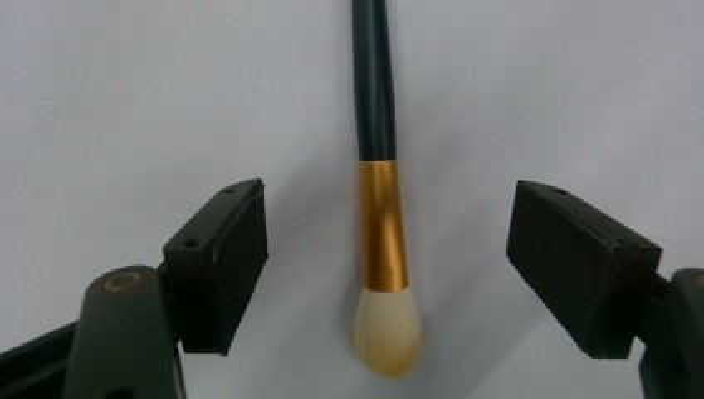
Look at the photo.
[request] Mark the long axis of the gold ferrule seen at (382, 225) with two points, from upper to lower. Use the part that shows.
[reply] (379, 161) and (386, 291)
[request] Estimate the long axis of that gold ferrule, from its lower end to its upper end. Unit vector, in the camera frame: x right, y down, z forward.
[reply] (-0.07, -0.98, -0.20)
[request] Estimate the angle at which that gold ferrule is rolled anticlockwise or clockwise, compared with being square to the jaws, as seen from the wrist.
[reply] 4° anticlockwise
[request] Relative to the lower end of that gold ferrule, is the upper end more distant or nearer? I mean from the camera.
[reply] Nearer
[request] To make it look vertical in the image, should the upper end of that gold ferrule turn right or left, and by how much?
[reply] Turn it 3° right
